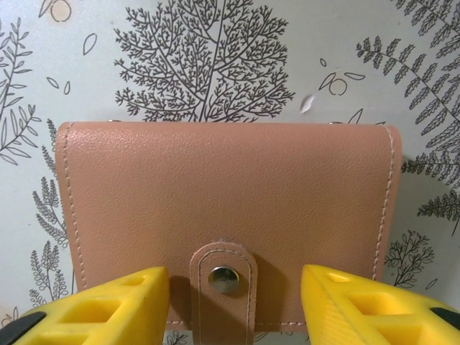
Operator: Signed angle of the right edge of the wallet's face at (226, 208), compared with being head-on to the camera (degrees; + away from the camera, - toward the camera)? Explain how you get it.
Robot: Normal (right, down, forward): [-0.03, 0.23, -0.97]
Result: -3
